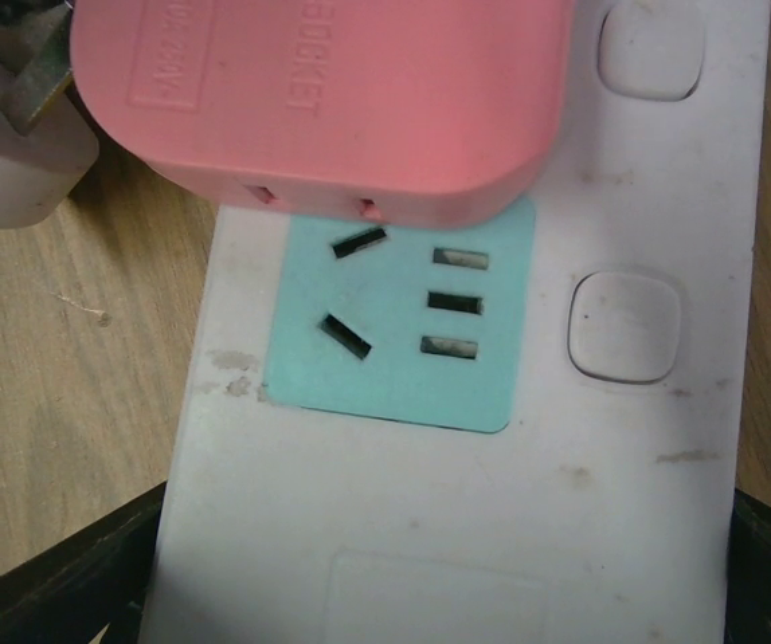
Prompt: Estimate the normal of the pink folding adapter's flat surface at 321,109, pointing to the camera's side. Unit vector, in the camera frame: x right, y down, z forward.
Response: [-0.10, -0.05, -0.99]

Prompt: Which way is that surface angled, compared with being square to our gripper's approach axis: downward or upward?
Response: Up.

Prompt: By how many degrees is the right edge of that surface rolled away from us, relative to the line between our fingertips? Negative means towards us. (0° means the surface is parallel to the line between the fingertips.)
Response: 0

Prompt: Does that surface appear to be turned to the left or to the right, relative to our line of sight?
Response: Left.

